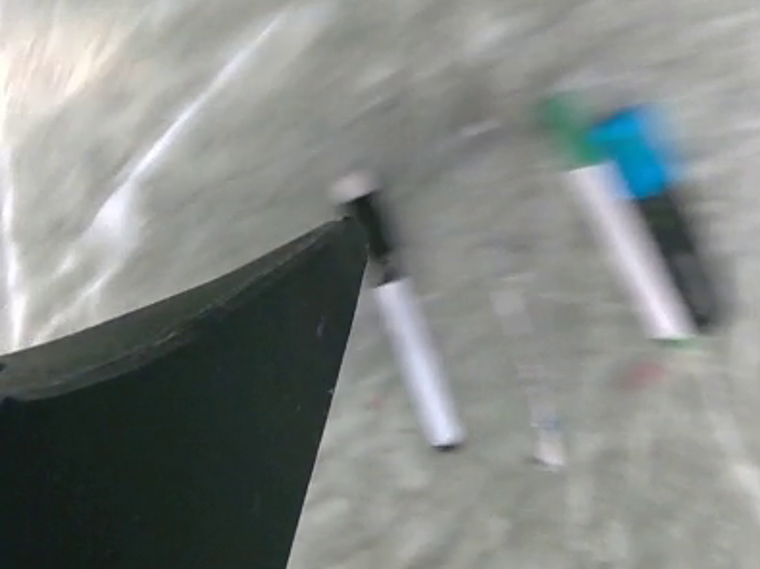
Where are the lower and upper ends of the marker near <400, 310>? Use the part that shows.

<447, 451> and <356, 173>

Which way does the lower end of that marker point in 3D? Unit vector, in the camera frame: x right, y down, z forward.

(0.31, 0.91, 0.26)

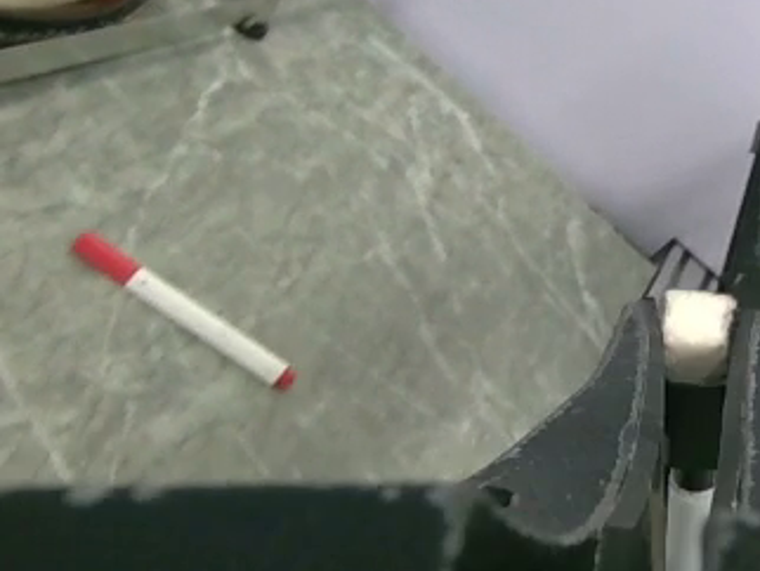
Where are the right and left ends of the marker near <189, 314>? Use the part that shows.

<293, 383> and <77, 238>

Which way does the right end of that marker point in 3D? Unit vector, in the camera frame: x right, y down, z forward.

(0.79, 0.62, 0.05)

